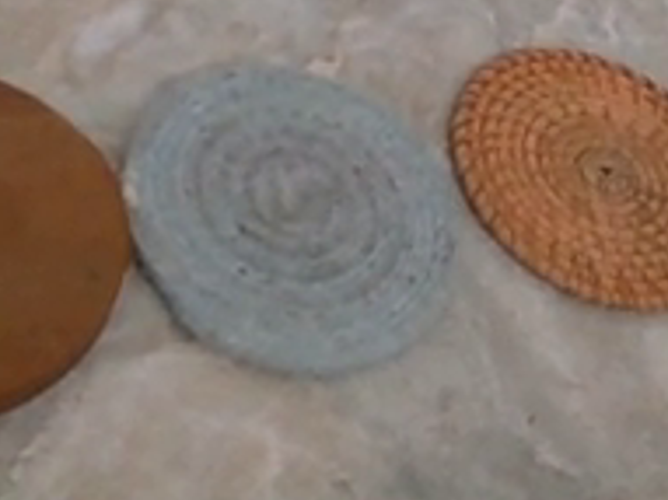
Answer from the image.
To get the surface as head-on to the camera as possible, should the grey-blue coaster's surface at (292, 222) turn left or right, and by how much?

turn it 20° left

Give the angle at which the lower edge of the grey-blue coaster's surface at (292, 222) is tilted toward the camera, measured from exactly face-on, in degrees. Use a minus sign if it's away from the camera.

36

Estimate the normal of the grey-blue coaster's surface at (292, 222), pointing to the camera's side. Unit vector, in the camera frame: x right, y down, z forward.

[0.30, -0.55, -0.78]

